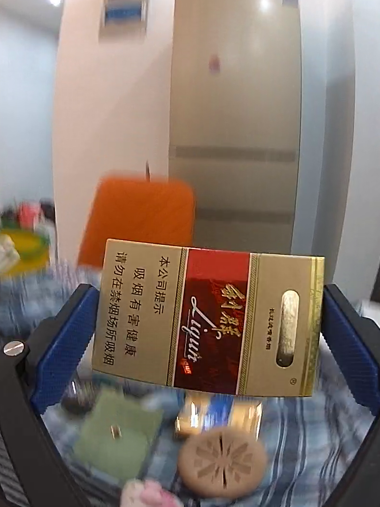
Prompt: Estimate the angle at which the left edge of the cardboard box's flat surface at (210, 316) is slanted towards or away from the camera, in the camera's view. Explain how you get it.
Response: Normal (right, down, forward): [-0.14, -0.18, -0.97]
Result: Away by 4°.

